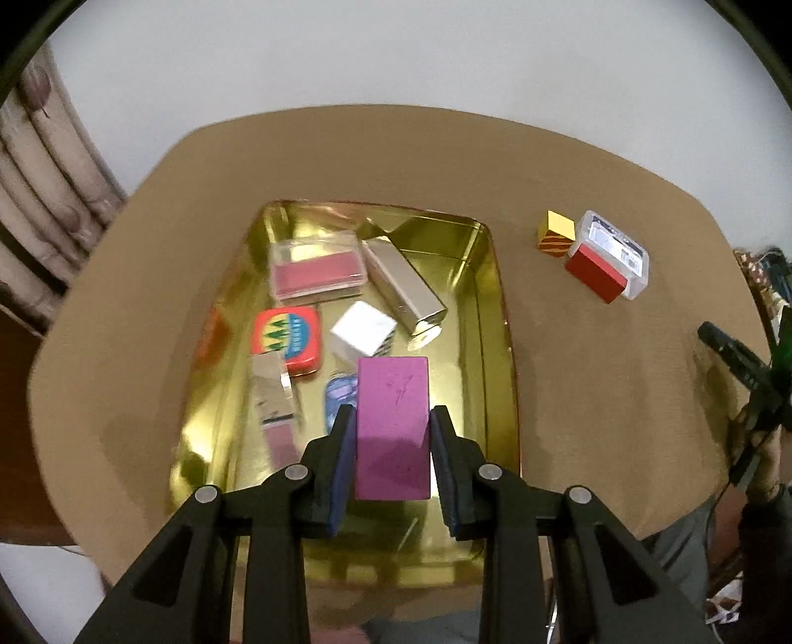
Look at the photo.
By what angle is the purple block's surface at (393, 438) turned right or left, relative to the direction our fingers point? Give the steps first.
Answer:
Normal (right, down, forward): [0.00, -0.33, -0.94]
Fingers: [-0.02, -0.22, 0.97]
Result: Left by 2°
